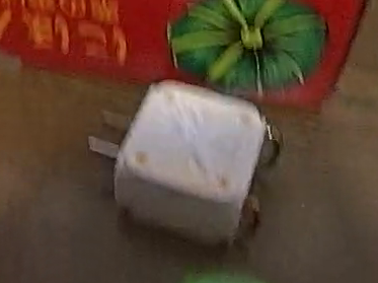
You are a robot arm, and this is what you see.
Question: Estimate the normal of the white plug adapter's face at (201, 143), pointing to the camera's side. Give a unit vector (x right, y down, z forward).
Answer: [0.05, -0.54, -0.84]

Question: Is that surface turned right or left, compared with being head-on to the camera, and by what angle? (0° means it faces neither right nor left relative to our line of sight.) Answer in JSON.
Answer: {"direction": "right", "degrees": 4}

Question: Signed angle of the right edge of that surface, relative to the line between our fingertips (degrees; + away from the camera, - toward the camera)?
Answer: 3

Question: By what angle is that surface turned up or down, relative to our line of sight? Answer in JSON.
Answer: {"direction": "up", "degrees": 33}

